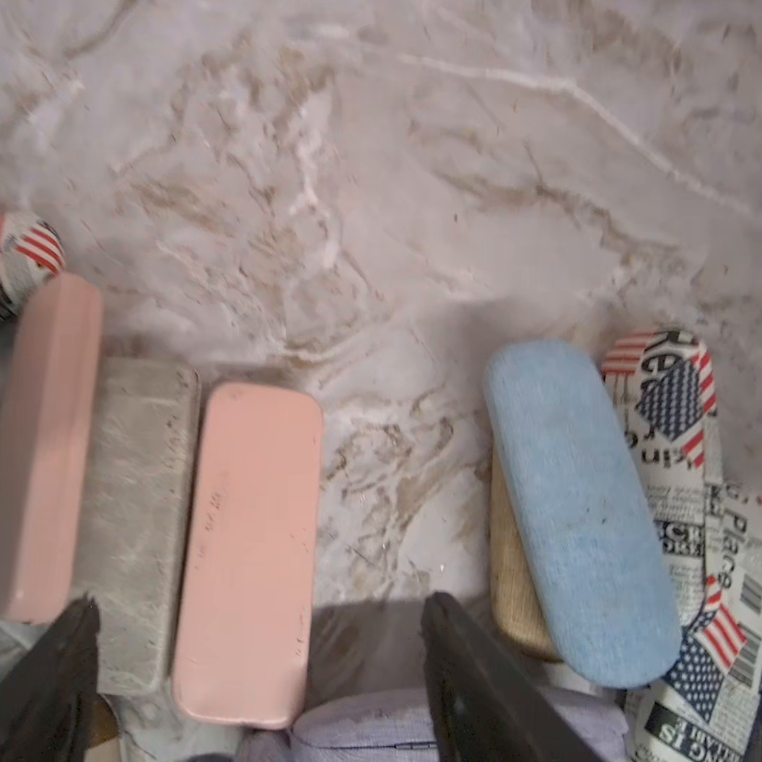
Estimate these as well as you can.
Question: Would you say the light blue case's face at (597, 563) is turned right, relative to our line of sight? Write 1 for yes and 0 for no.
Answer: 1

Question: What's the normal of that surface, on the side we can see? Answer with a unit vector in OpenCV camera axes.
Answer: x=0.14, y=-0.15, z=-0.98

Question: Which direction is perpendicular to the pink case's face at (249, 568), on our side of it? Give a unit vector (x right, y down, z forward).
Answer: x=0.32, y=-0.21, z=-0.93

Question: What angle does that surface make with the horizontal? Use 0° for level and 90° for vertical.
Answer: 2°

